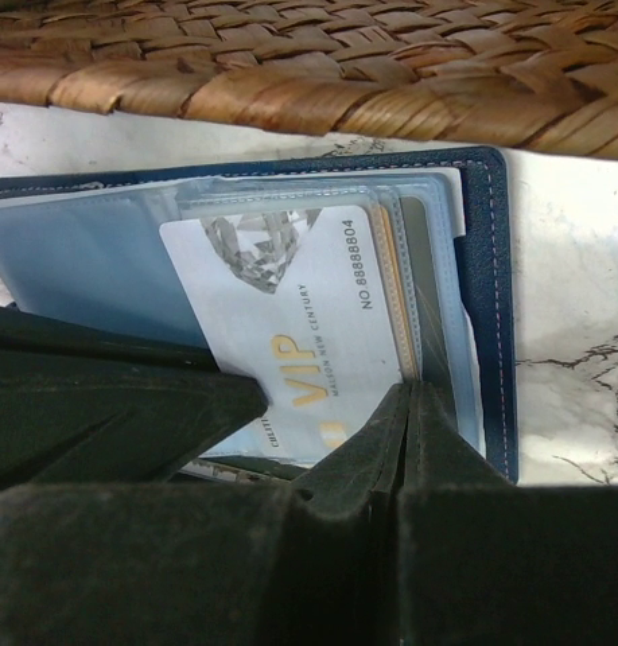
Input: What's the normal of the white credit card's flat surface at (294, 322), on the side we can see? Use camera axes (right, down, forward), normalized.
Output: x=-0.38, y=0.54, z=-0.75
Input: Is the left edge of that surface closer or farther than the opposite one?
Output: farther
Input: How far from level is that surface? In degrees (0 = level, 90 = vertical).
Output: 7 deg
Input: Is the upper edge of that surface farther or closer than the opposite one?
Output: closer
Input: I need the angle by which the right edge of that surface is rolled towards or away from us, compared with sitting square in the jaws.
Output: 12 deg towards
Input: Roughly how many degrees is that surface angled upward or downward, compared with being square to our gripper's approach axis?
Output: 16 deg up
